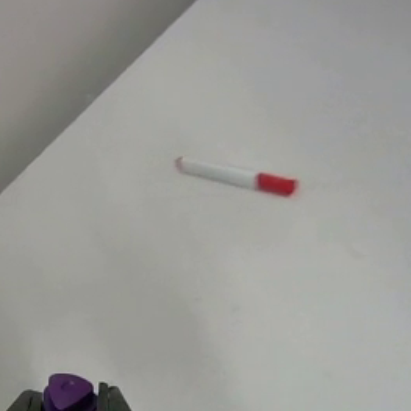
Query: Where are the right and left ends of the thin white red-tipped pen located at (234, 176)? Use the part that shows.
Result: (295, 189) and (174, 163)
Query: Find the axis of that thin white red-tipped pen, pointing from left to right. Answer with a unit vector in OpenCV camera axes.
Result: x=0.66, y=0.19, z=-0.73
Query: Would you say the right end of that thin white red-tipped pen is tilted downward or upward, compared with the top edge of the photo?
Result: Down.
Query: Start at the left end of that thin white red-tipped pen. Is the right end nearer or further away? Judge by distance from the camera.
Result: Nearer.
